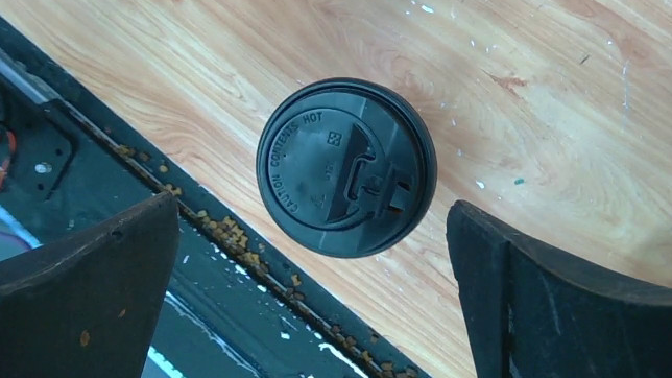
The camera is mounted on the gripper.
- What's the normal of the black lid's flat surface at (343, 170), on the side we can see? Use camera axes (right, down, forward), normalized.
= (-0.28, 0.18, -0.94)
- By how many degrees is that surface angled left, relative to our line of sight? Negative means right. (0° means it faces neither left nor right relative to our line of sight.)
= 15
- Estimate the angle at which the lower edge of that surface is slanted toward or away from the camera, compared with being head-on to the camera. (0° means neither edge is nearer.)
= away by 9 degrees
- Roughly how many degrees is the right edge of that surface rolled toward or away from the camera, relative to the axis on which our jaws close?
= toward by 16 degrees
